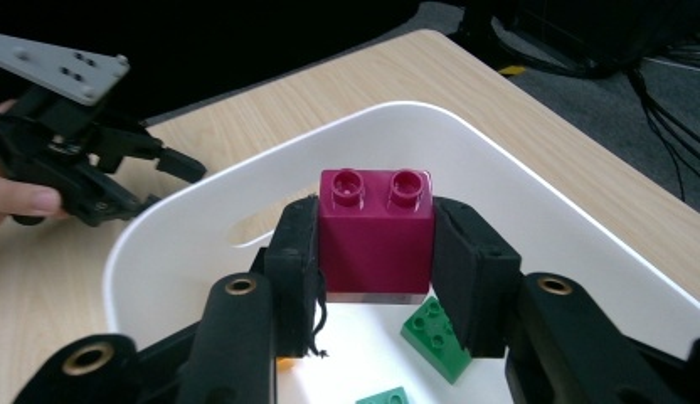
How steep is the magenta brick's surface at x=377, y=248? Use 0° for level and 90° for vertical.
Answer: 55°
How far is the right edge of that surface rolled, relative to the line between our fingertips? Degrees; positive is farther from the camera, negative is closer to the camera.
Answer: -2
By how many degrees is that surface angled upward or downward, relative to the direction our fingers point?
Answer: 2° down
